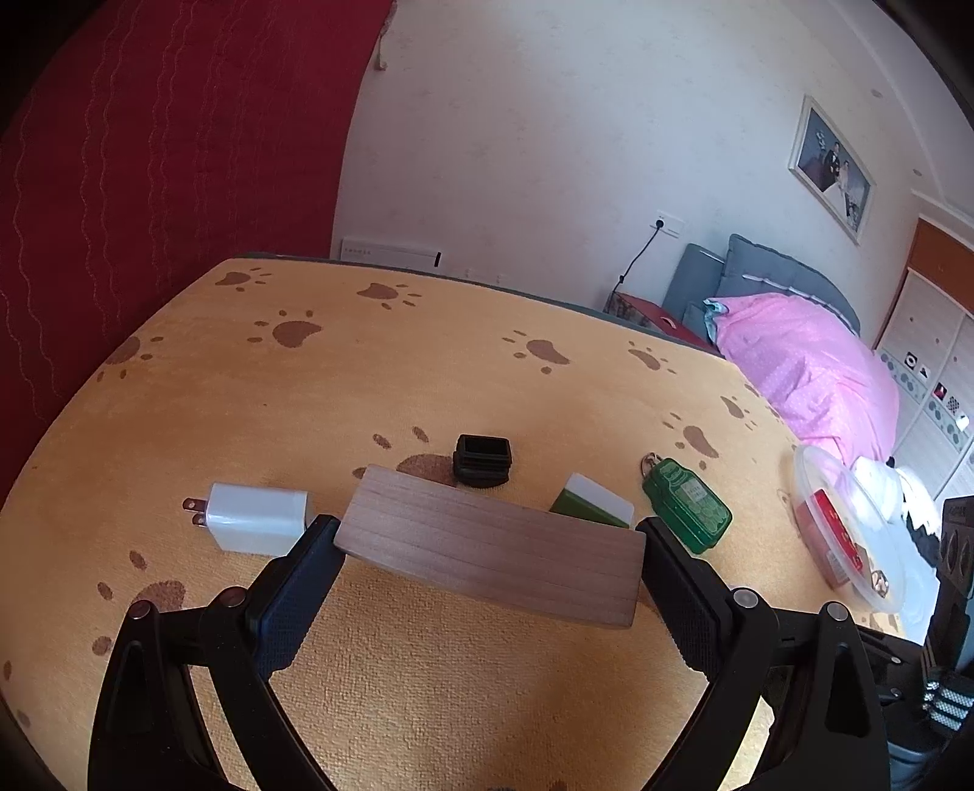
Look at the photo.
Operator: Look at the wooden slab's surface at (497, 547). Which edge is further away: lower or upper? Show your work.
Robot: Normal (right, down, forward): (0.00, -0.62, -0.79)
Result: Upper
